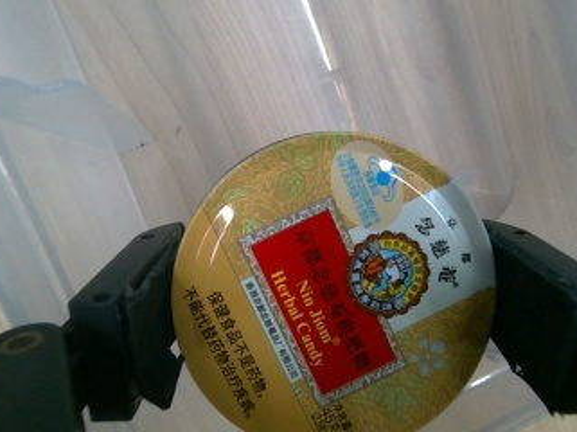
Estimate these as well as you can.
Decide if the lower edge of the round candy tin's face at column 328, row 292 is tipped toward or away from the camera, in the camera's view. away
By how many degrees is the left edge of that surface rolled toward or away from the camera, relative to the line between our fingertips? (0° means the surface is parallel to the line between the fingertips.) 3° toward
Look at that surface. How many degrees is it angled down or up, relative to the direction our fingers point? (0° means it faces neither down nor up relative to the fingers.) 12° up
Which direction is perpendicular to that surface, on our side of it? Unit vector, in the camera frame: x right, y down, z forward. x=0.04, y=0.11, z=-0.99
